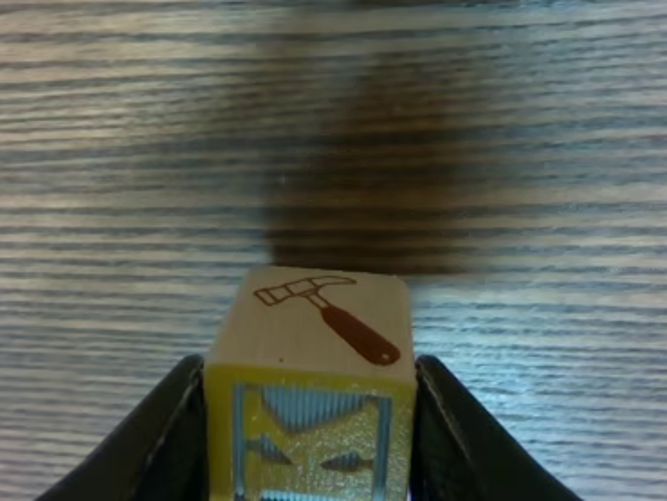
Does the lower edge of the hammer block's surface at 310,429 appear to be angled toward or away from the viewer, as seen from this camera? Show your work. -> Normal (right, down, forward): (-0.04, 0.30, -0.95)
Result: Away from the viewer.
